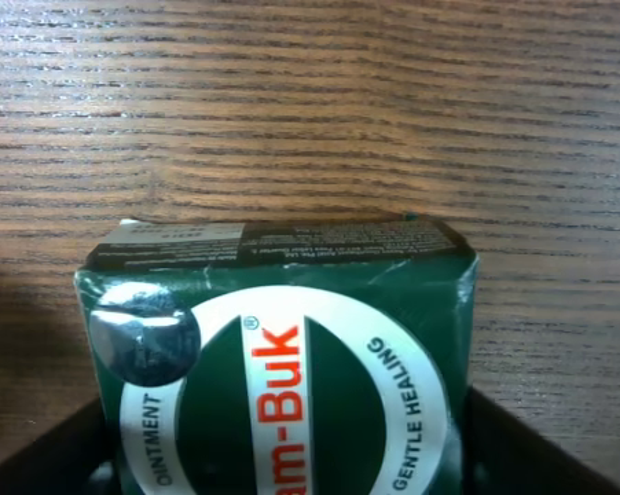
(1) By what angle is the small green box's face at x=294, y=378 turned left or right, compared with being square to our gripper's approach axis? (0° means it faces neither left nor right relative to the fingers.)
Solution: right by 1°
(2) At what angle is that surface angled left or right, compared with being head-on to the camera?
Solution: 0°
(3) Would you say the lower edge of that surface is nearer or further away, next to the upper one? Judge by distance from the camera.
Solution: further away
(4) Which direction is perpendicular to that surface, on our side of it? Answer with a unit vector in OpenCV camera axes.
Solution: x=0.04, y=0.28, z=-0.96
